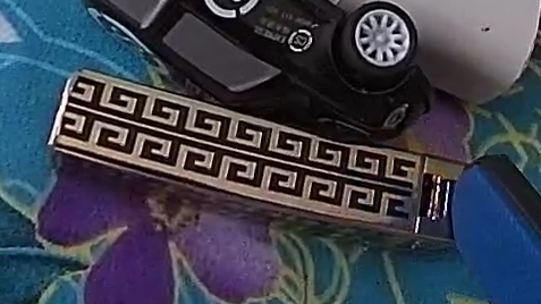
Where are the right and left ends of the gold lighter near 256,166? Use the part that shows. 457,214 and 57,106
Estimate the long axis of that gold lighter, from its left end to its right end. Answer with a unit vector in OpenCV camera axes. [0.95, 0.27, 0.18]
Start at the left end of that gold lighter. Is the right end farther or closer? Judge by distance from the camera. farther
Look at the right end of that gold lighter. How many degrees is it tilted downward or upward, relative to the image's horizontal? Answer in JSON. {"direction": "down", "degrees": 15}
